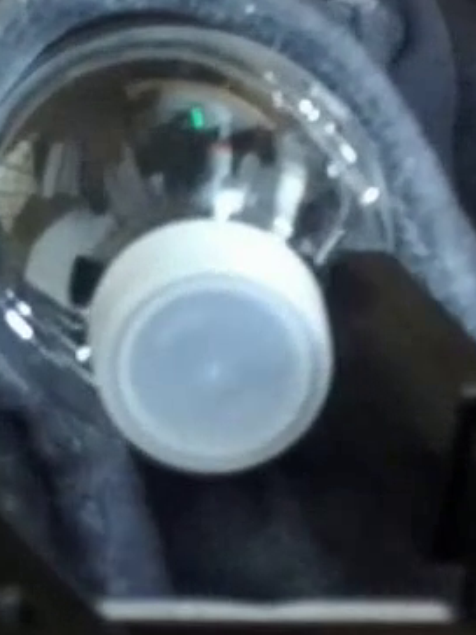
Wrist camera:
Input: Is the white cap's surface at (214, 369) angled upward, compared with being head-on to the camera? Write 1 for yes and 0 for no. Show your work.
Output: Normal (right, down, forward): [0.18, 0.46, -0.87]
Result: 0
